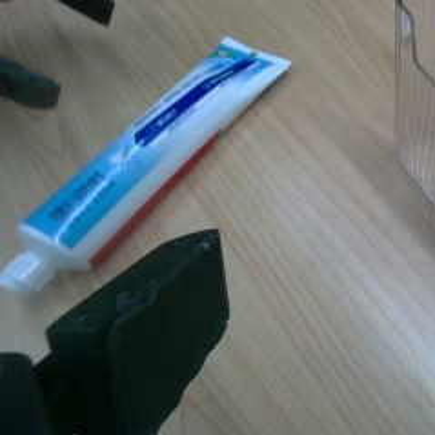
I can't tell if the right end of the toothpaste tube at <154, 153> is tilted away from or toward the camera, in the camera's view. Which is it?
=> Away.
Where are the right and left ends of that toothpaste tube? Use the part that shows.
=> <271, 41> and <11, 290>
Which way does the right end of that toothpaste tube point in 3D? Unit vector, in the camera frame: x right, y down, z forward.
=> (0.57, -0.75, 0.34)
